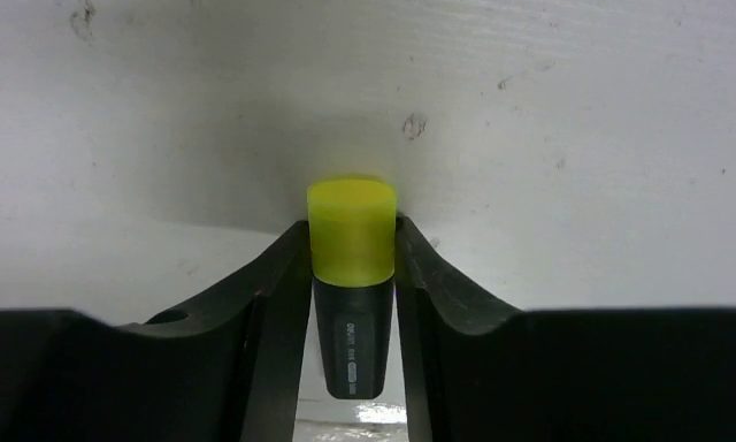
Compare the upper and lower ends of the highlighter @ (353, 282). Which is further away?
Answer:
Lower
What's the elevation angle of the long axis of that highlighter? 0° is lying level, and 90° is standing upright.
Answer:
10 degrees
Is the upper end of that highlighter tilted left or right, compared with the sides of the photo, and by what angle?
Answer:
0 degrees
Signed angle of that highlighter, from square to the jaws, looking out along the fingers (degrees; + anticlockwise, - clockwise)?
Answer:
-1
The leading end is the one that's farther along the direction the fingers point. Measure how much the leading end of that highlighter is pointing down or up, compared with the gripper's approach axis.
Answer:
Up by 63 degrees
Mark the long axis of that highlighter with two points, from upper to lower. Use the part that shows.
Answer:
(352, 176) and (354, 399)
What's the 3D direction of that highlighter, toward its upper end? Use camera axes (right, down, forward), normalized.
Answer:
(0.01, -0.87, -0.49)
